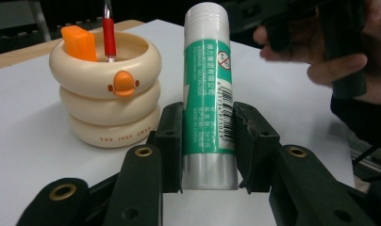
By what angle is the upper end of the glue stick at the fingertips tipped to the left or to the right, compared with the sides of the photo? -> 2 deg left.
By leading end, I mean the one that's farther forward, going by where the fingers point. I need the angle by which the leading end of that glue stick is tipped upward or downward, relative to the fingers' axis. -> 55 deg up.
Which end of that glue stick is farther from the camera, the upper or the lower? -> Upper.
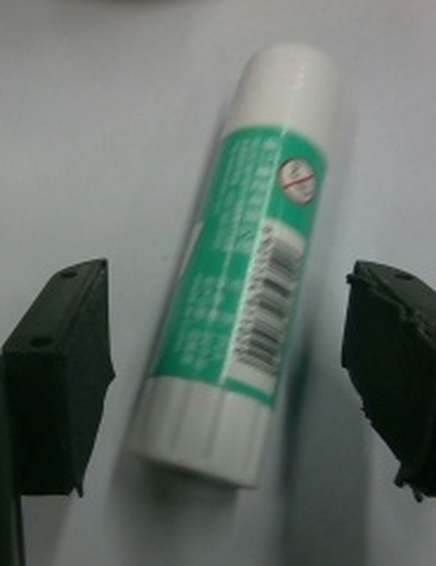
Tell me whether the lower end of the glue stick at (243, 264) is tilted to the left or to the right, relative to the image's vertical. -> Left.
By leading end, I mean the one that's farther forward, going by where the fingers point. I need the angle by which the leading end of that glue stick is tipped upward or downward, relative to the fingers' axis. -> 52 deg up.
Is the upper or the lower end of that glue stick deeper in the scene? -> Upper.
